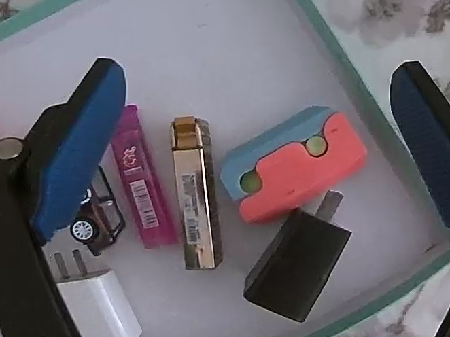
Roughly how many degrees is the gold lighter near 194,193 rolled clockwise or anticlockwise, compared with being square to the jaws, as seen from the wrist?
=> 10° anticlockwise
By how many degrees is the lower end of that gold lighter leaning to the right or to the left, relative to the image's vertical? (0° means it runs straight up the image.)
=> 6° right
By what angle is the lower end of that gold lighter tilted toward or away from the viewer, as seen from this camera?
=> 4° away
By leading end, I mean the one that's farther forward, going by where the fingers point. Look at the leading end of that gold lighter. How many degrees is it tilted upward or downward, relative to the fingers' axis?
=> 46° up
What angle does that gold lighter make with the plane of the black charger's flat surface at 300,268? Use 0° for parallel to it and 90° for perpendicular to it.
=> 4°
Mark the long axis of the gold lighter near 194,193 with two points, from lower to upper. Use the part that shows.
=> 204,270 and 187,115
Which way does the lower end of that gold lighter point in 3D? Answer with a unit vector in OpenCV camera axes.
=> [0.10, 0.99, 0.01]
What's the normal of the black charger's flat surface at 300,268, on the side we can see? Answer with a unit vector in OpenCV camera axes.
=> [-0.09, -0.05, -0.99]
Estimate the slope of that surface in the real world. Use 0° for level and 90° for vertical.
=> 4°
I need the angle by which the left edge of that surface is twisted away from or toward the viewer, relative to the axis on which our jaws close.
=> 2° away
